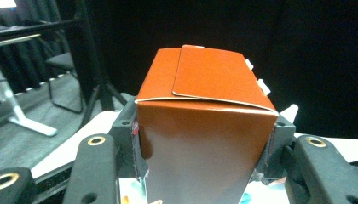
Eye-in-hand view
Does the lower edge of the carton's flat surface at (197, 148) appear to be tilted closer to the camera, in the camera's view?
nope

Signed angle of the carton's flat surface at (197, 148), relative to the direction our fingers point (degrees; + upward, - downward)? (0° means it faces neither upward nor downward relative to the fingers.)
-12

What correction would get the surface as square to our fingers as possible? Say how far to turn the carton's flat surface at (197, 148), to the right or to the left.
turn it 3° to the right

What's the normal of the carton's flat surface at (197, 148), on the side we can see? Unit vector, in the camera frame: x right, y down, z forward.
x=-0.05, y=0.50, z=-0.87

